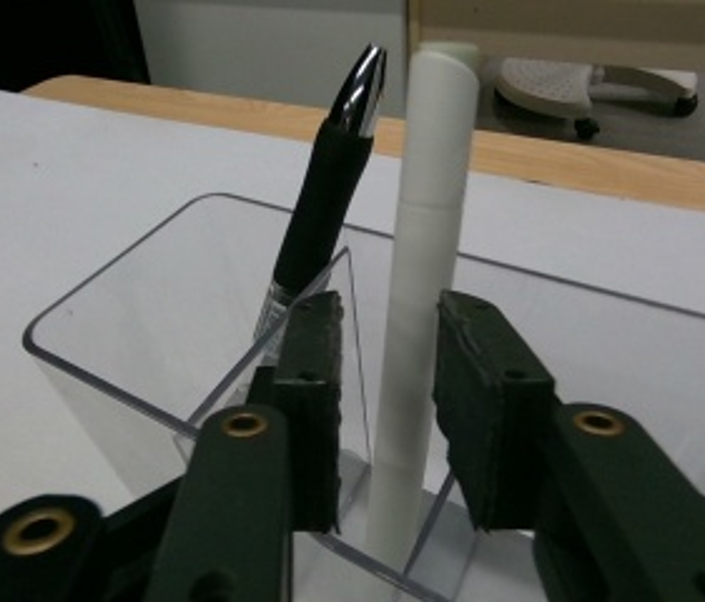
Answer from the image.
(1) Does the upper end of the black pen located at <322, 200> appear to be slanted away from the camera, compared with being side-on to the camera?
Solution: No
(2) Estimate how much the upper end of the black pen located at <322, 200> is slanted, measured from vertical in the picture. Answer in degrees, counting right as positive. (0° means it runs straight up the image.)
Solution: 22
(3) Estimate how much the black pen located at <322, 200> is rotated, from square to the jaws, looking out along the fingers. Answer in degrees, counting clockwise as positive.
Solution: 22
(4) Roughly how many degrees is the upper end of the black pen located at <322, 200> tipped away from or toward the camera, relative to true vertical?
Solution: Away by 12°
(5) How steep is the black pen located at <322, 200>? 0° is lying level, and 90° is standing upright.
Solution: 59°
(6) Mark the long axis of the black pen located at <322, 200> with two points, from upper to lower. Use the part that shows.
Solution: <382, 48> and <266, 341>
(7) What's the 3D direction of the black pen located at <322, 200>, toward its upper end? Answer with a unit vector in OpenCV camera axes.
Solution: (0.38, -0.83, -0.42)
